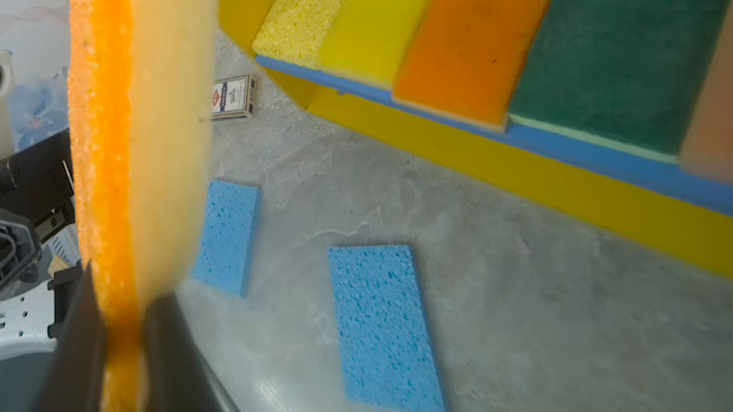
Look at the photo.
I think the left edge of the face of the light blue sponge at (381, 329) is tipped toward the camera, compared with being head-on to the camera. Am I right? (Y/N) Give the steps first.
Normal (right, down, forward): x=-0.28, y=-0.24, z=-0.93
Result: N
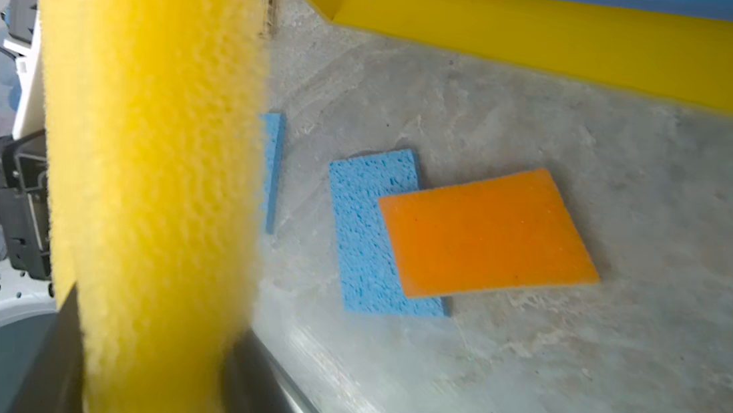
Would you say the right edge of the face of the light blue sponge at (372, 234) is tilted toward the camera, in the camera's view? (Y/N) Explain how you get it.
Normal (right, down, forward): x=-0.33, y=-0.15, z=-0.93
Result: Y
